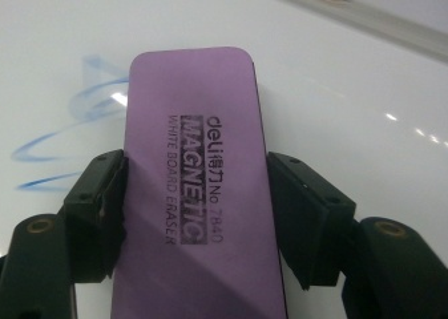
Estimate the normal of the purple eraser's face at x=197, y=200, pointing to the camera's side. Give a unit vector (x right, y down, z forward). (0.10, -0.33, -0.94)
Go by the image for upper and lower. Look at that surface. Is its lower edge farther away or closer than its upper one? Closer.
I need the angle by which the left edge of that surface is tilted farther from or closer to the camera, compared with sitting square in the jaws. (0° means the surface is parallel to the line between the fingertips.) Farther by 5°.
